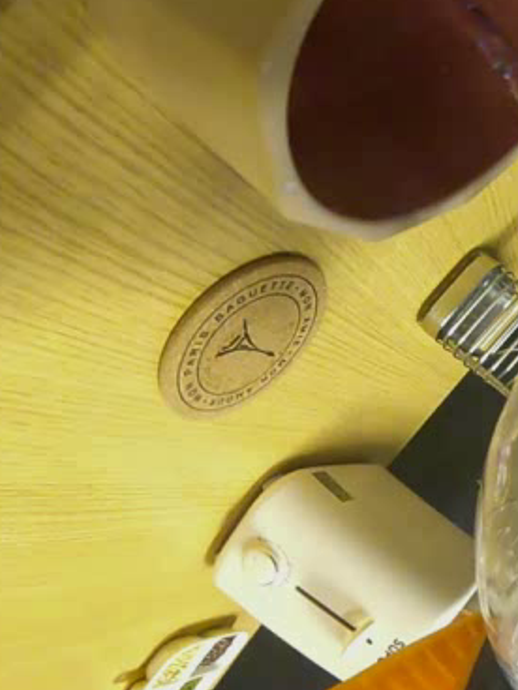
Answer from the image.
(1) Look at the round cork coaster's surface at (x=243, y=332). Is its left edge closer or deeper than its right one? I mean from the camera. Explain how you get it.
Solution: Normal (right, down, forward): x=0.64, y=0.53, z=-0.56
Result: closer
